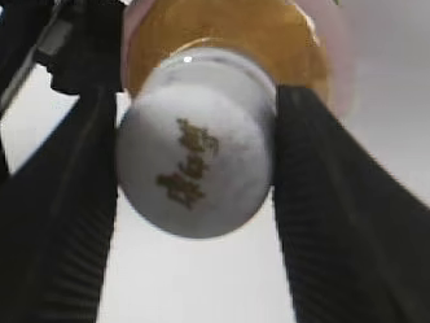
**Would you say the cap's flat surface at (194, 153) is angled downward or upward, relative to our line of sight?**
Down.

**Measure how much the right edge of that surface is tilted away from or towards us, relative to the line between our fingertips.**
11° towards.

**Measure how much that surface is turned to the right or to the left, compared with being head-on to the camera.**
11° left.

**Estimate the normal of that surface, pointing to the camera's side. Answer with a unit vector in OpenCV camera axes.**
[-0.16, 0.36, -0.92]

